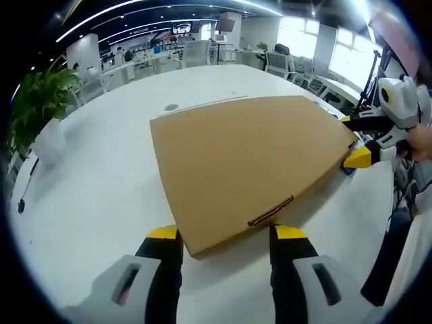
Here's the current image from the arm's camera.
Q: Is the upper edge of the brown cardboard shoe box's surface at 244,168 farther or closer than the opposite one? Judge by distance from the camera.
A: farther
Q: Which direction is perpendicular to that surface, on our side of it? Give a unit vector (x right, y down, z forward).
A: x=0.03, y=-0.61, z=-0.79
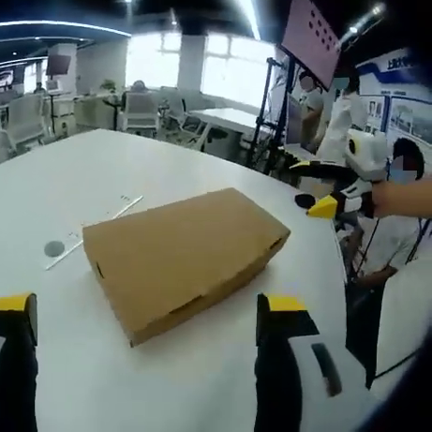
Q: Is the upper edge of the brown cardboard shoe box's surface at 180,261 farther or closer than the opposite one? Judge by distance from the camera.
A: farther
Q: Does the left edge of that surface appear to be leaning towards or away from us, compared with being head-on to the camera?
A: towards
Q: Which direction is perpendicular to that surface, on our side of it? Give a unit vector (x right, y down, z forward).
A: x=0.27, y=-0.78, z=-0.57
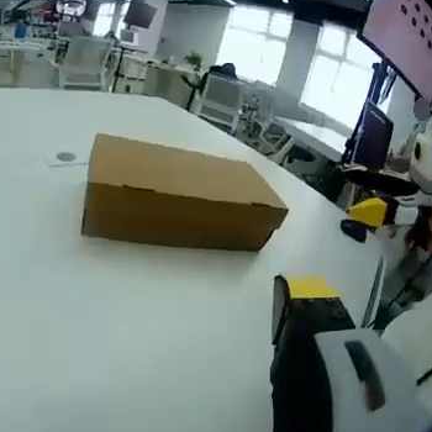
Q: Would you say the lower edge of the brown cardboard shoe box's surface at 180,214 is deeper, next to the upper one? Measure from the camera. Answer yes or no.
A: yes
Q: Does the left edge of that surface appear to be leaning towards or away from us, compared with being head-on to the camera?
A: towards
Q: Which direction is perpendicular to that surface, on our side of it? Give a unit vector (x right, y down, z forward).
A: x=0.30, y=0.65, z=-0.70
